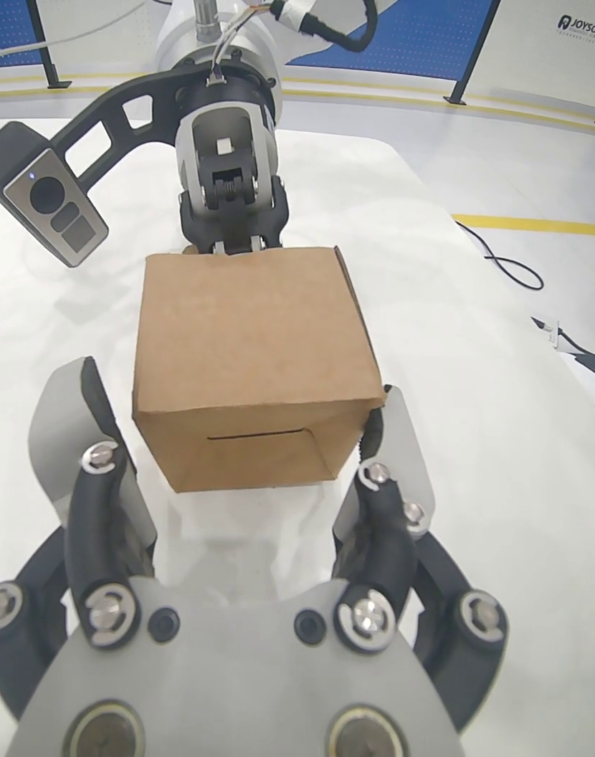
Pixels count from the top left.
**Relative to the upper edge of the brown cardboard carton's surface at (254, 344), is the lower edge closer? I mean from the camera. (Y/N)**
Y

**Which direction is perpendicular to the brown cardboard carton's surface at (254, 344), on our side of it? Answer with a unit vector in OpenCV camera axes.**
[0.16, -0.59, -0.79]

